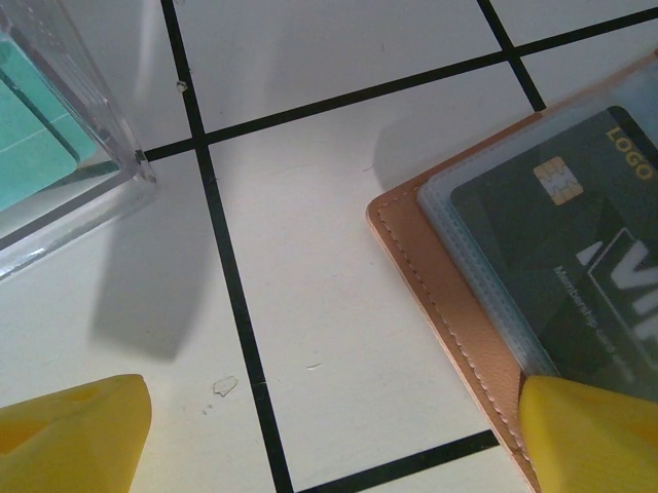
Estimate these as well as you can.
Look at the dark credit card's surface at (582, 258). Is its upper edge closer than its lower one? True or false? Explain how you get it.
Normal (right, down, forward): (-0.04, -0.30, -0.95)
Result: false
